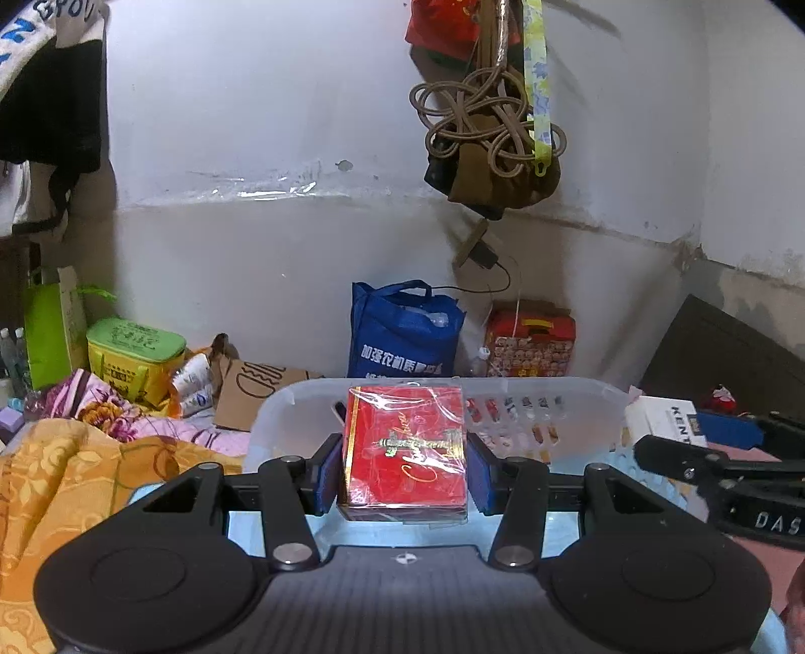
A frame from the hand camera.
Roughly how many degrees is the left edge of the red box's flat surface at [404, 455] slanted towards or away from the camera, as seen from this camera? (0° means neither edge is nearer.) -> 2° away
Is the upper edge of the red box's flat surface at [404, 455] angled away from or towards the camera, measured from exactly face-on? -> Away
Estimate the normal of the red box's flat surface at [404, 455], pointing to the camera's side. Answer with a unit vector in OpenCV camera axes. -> (-0.04, -0.55, -0.83)
